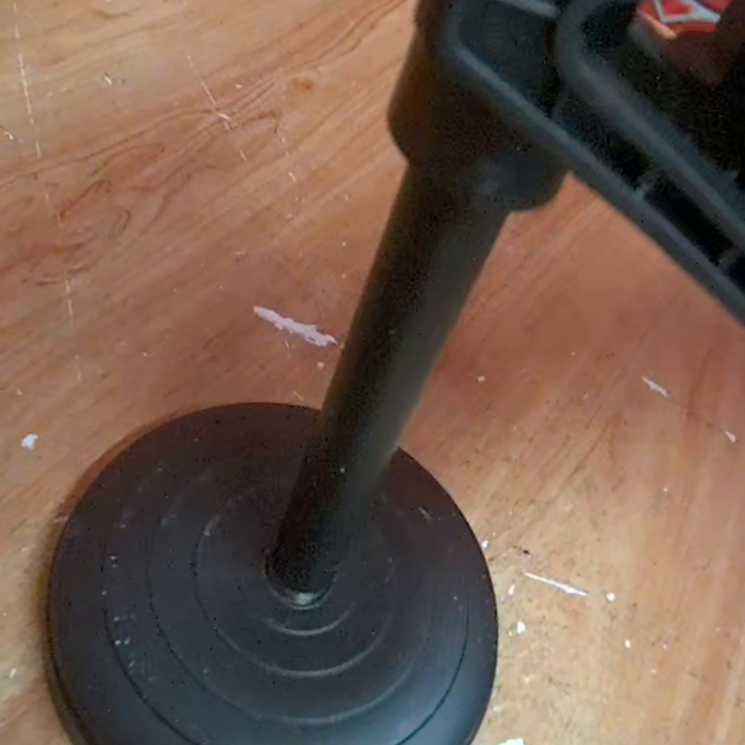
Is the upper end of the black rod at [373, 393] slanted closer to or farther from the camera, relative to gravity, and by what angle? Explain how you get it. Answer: Ends: upper [464, 183]; lower [288, 591]
Axis, lower to upper (right, down, forward): (0.29, -0.65, -0.71)
Up: (0.28, -0.66, -0.70)
Result: 0°
